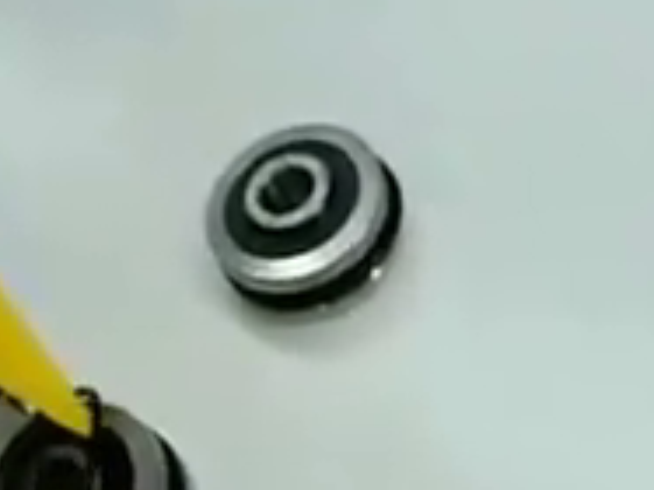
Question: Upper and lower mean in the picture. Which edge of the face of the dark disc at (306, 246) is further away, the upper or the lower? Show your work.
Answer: Normal (right, down, forward): x=-0.29, y=-0.45, z=-0.85
Result: The upper edge.

